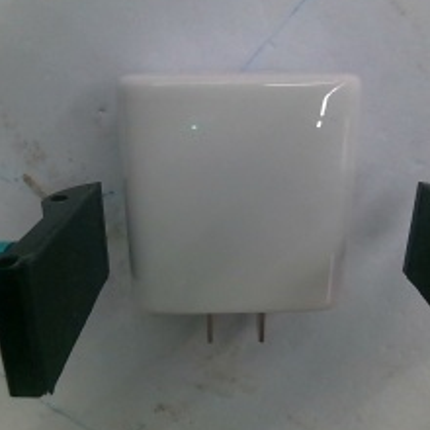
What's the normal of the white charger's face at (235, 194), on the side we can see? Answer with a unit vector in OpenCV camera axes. (-0.01, 0.31, -0.95)
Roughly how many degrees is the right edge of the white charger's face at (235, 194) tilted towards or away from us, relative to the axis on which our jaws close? 0°
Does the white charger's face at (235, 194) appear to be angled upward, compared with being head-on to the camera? no
